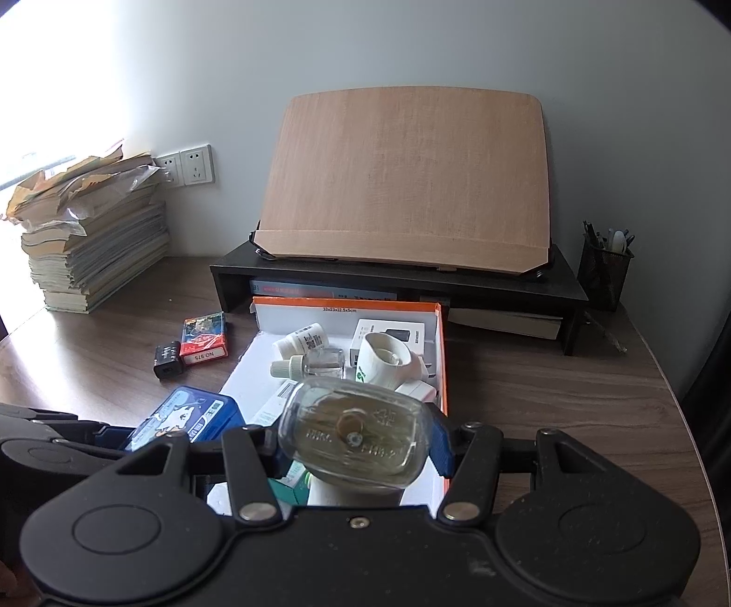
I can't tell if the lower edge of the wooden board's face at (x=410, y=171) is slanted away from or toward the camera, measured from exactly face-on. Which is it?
Toward
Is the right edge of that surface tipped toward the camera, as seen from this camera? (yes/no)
Yes
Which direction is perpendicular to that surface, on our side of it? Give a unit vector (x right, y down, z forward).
[-0.25, -0.09, -0.96]
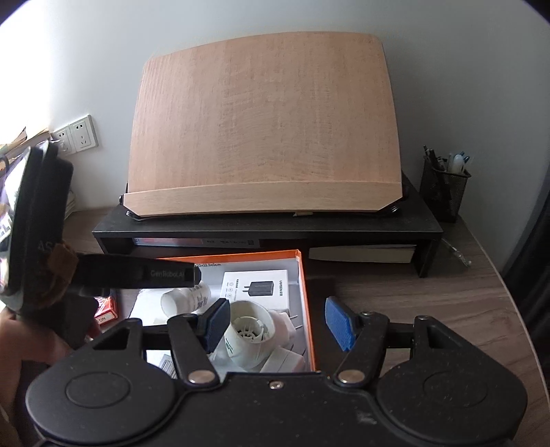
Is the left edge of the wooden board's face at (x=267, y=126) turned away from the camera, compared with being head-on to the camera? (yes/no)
Yes
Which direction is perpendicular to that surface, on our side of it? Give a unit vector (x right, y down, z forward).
[-0.15, 0.01, -0.99]
